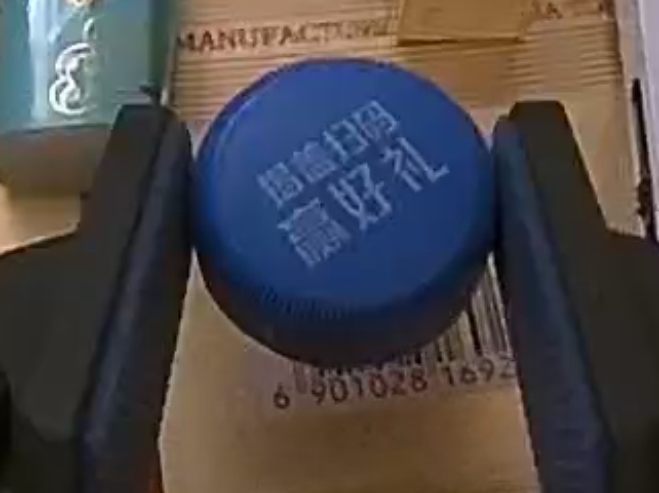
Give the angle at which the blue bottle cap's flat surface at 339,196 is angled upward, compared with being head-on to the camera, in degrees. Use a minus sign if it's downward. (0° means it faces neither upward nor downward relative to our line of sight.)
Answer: 22
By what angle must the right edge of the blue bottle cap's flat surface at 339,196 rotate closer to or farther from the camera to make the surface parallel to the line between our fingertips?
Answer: Turn it 1° farther from the camera.
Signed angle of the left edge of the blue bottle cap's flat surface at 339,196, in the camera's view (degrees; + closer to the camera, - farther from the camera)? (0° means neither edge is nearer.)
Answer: -1
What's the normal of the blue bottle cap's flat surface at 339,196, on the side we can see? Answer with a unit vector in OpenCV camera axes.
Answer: x=-0.02, y=-0.33, z=-0.94
